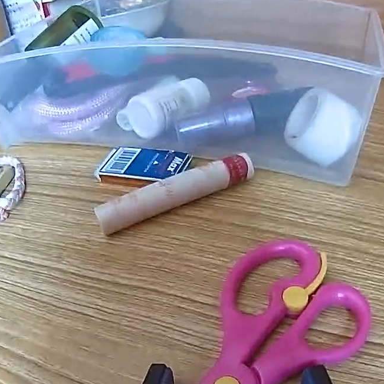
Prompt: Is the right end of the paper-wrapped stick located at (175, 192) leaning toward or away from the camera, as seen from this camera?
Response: Away

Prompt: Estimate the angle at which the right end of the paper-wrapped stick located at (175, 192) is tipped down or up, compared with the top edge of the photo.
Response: 22° up

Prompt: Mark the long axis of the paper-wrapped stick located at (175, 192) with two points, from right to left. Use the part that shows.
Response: (252, 163) and (99, 224)

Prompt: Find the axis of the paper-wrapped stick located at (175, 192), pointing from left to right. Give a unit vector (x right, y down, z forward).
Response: x=0.91, y=-0.36, z=0.20

